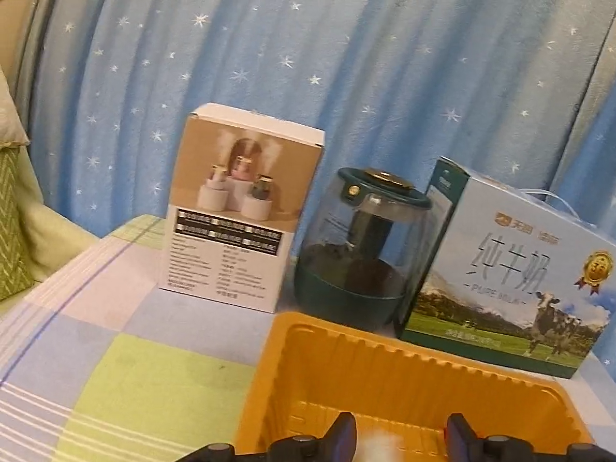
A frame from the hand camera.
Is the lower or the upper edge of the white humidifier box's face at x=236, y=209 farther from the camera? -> the lower edge
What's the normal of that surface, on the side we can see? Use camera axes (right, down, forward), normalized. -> [0.00, 0.32, -0.95]
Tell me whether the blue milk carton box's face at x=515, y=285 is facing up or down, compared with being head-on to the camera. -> down
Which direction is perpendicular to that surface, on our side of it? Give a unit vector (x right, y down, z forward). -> [-0.06, 0.30, -0.95]
